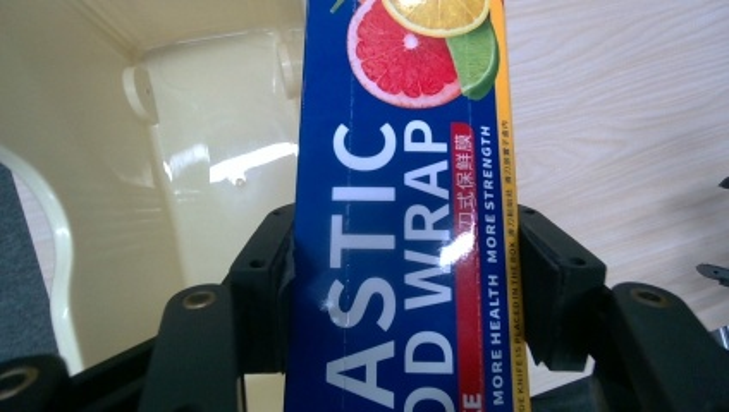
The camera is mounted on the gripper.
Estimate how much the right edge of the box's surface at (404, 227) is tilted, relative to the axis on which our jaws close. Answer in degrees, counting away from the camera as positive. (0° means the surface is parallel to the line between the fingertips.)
1

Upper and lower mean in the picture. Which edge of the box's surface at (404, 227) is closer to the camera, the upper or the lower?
Lower.

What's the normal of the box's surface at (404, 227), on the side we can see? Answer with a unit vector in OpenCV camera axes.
[0.01, -0.20, -0.98]

